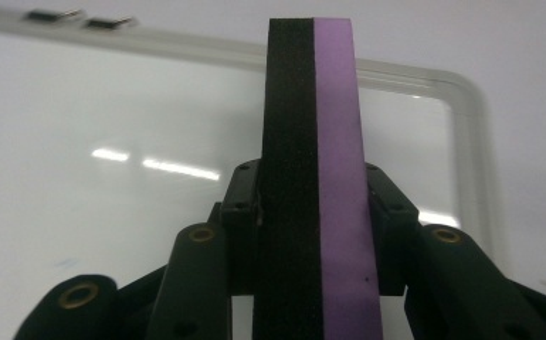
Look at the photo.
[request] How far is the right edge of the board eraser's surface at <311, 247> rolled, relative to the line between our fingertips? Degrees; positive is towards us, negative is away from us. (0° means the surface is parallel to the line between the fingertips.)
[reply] 0
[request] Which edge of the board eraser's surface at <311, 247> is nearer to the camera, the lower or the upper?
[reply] lower
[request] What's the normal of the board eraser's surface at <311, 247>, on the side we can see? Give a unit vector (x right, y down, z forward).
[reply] [0.00, -0.43, -0.90]
